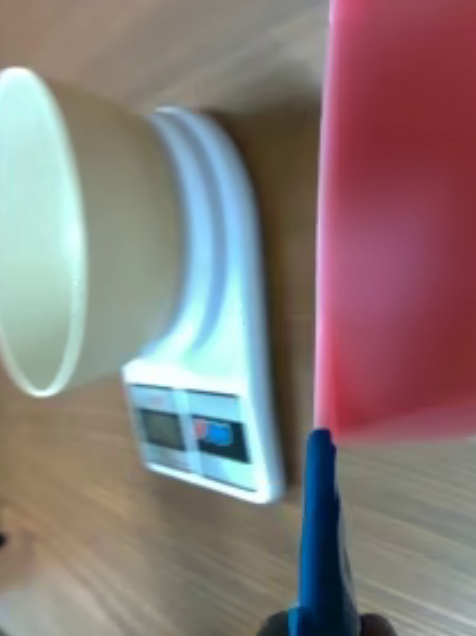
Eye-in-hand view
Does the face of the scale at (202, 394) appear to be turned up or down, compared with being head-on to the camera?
down
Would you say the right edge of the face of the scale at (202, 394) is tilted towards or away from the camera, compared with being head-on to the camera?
towards
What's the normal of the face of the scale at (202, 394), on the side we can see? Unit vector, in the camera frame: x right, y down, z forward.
(-0.84, 0.18, -0.52)
